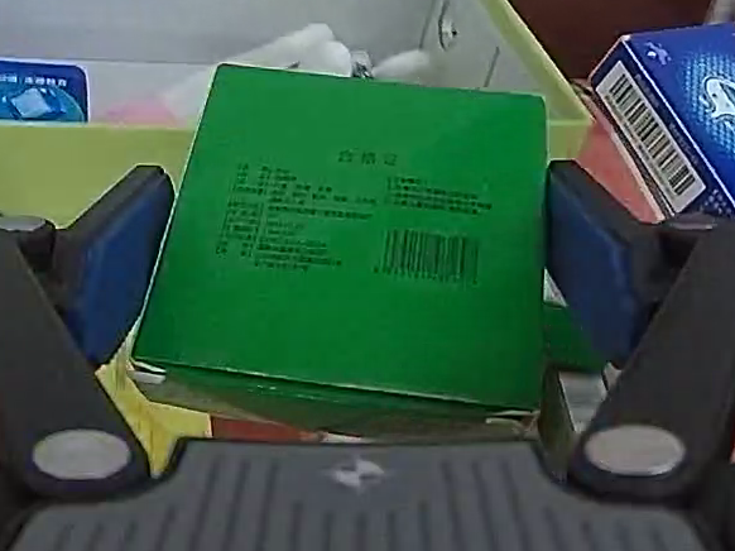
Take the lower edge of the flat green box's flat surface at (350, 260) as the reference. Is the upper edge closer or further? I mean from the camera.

Further

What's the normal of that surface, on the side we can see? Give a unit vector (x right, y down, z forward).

(0.05, -0.44, -0.90)

